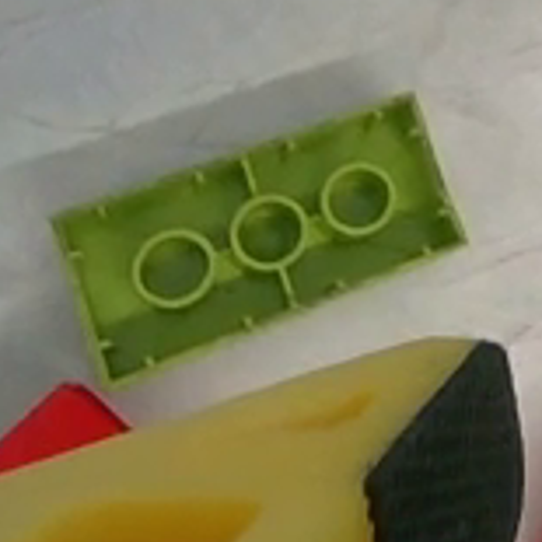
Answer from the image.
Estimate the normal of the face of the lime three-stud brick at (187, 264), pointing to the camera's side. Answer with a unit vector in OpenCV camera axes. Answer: [0.09, -0.09, -0.99]
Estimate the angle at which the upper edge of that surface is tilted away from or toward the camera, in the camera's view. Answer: 5 degrees away
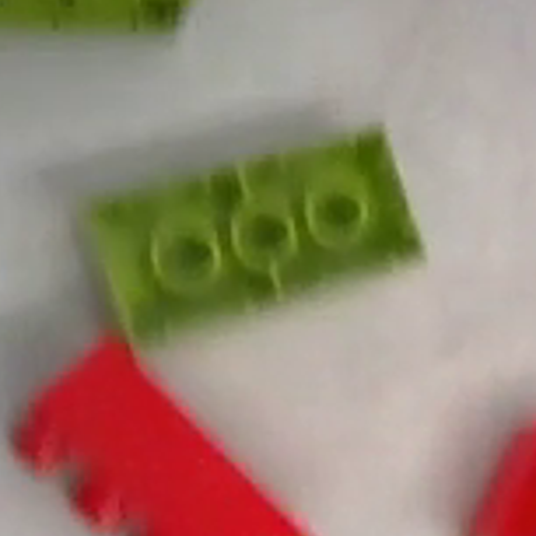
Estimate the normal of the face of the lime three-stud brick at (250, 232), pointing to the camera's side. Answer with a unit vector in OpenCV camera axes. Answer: [0.22, -0.12, -0.97]
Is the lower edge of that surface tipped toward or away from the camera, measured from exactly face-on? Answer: toward
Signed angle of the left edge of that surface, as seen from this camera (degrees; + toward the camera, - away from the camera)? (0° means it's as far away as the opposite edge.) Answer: 12
